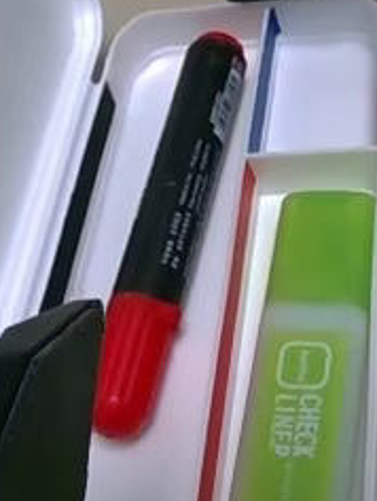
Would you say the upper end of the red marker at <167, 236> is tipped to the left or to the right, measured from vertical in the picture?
Right

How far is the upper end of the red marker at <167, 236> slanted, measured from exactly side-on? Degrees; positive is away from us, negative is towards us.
32

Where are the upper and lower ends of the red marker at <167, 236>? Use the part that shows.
<224, 33> and <111, 437>

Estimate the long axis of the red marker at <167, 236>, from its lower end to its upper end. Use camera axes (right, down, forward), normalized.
[0.22, -0.84, 0.50]

